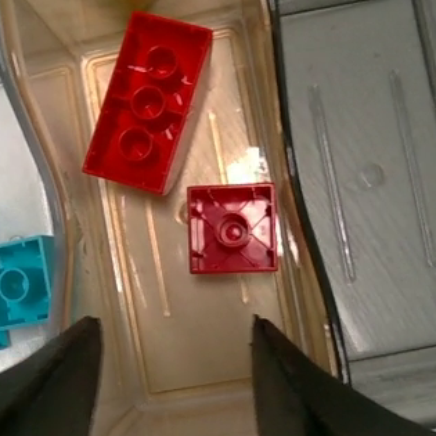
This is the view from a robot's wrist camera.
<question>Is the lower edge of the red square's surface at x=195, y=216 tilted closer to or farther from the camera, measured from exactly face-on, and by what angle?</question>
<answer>Closer by 3 degrees</answer>
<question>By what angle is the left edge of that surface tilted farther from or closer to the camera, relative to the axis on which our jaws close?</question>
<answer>Farther by 2 degrees</answer>
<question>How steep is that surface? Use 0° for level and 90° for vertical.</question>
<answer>5 degrees</answer>
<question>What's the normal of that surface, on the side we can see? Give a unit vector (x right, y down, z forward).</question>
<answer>x=0.00, y=-0.06, z=-1.00</answer>
